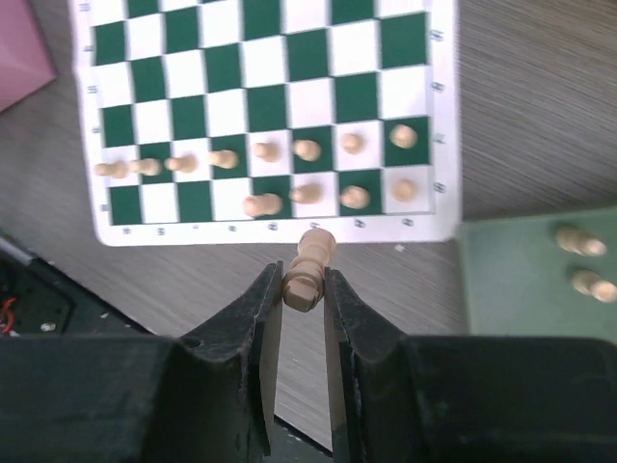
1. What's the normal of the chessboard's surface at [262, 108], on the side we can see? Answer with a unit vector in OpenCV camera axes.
(-0.25, 0.12, -0.96)
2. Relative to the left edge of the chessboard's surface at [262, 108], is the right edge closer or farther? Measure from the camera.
closer
